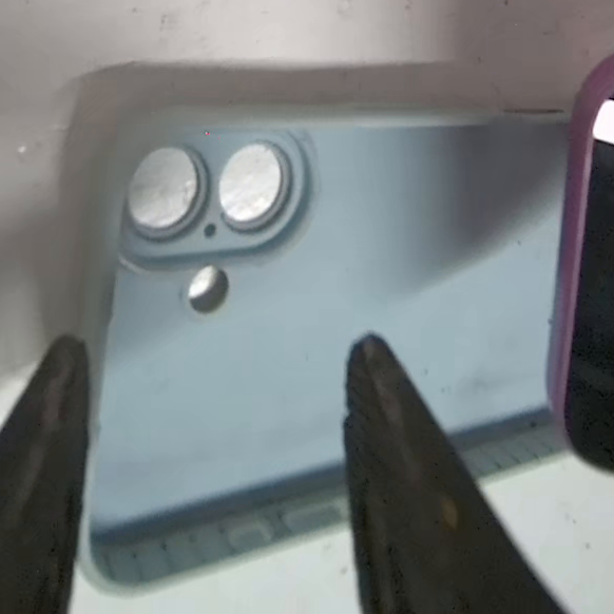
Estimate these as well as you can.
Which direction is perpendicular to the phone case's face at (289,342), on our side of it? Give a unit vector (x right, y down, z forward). [0.53, 0.40, -0.75]
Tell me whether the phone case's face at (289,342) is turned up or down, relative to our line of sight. down
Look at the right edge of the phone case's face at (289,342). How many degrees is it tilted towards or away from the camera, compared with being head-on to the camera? away by 34 degrees
